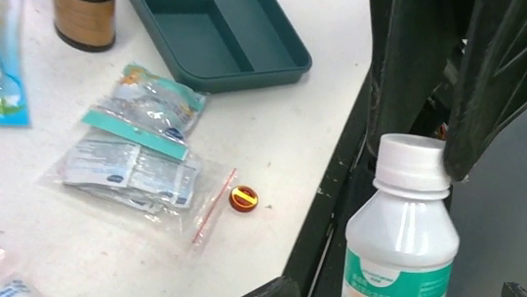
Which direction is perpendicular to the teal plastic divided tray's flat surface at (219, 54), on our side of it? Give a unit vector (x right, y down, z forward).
x=0.29, y=-0.56, z=-0.78
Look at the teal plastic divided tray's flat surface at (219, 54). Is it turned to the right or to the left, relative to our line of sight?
Right.
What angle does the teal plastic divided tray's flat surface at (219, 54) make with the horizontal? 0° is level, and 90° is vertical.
1°.
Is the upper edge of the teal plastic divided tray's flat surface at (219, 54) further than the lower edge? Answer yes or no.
Yes.
